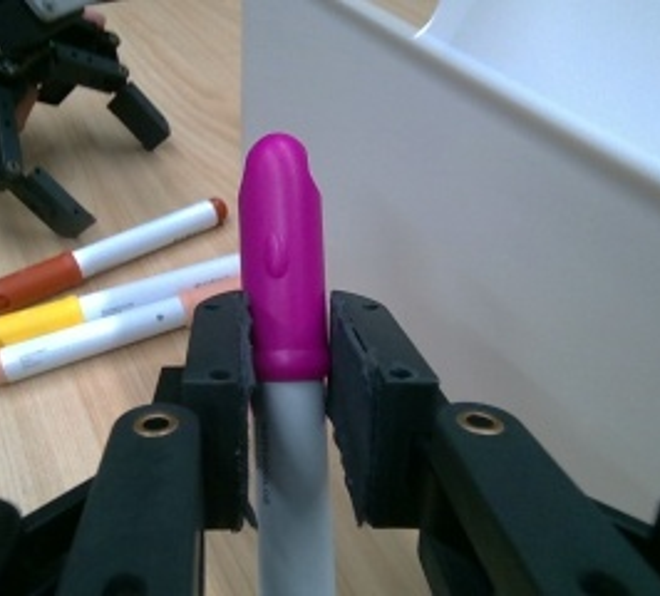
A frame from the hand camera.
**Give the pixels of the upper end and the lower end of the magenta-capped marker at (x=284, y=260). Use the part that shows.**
(x=276, y=134) and (x=291, y=382)

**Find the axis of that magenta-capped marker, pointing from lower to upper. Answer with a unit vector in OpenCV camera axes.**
[-0.07, -0.98, 0.17]

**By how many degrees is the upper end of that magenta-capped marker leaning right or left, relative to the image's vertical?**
left by 3°

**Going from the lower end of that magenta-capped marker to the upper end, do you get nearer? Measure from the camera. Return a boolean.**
false

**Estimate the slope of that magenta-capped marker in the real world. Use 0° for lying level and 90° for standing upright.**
32°

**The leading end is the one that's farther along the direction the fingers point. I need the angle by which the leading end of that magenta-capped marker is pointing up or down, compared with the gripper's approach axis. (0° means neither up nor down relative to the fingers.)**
up by 63°

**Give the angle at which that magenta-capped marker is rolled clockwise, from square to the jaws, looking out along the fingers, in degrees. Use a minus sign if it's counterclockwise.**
-3

